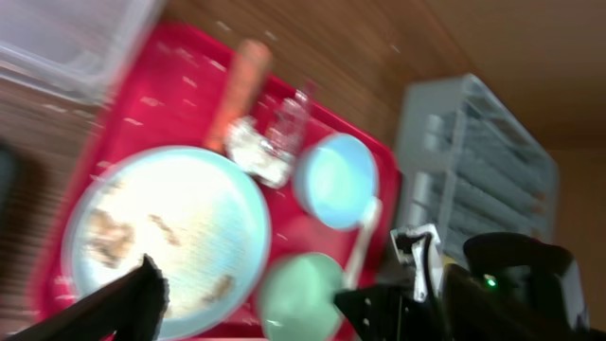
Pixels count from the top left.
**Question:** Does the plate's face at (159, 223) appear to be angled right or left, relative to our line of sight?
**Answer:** Right.

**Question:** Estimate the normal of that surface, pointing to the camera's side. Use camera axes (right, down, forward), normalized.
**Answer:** x=0.62, y=0.02, z=-0.79

